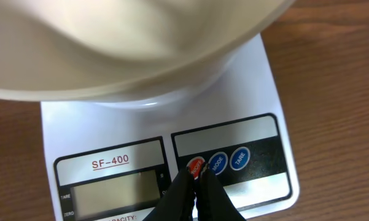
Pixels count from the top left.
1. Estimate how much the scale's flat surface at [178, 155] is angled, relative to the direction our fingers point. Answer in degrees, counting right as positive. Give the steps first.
Normal (right, down, forward): [-0.03, -0.08, -1.00]
Fingers: [0.07, -0.44, 0.90]
Result: 2
